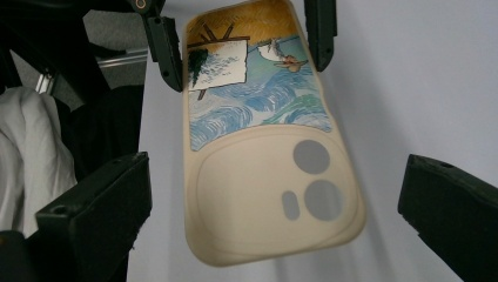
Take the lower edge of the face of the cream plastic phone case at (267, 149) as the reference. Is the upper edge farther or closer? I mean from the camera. Farther.
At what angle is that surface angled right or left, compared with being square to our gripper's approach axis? 2° left.
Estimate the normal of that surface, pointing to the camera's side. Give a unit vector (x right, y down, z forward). x=-0.02, y=-0.44, z=-0.90
